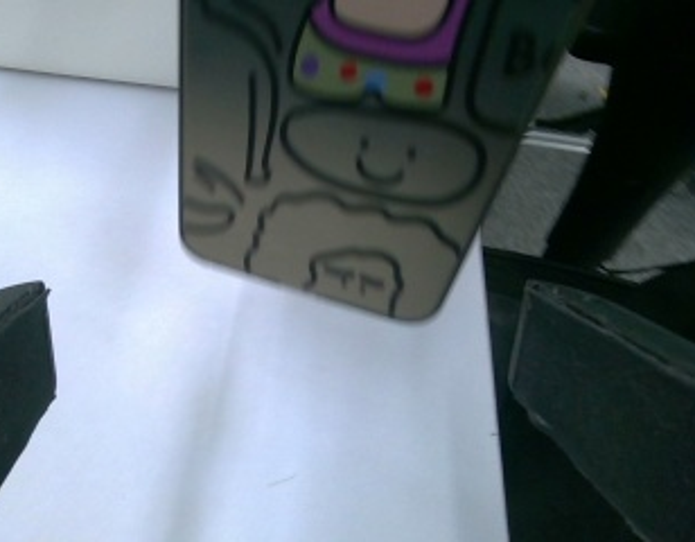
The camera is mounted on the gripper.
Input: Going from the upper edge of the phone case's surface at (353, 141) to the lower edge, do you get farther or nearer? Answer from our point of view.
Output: Farther.
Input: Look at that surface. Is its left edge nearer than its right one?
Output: No.
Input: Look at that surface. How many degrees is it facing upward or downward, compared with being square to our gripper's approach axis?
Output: Down by 18°.
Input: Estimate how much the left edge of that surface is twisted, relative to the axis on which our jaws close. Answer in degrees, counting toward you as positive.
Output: -21
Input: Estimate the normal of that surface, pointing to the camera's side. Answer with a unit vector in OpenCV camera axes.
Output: [-0.18, 0.56, -0.81]
